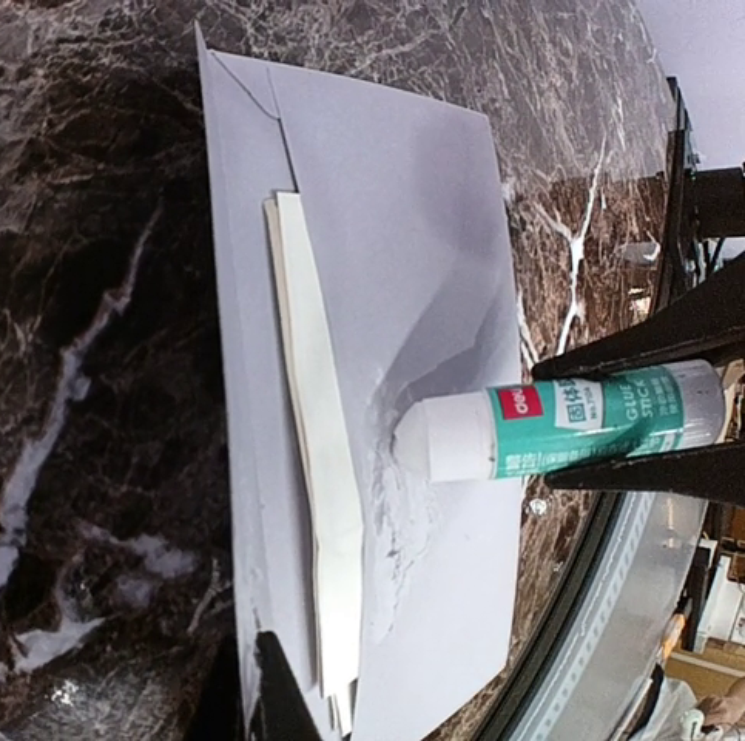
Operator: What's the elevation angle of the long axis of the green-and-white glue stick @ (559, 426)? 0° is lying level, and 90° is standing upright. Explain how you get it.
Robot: Ends: left (394, 449); right (724, 396)
Axis, right to left (right, down, forward): x=-0.99, y=0.13, z=0.01
Up: x=0.72, y=0.05, z=-0.69
Result: 46°.
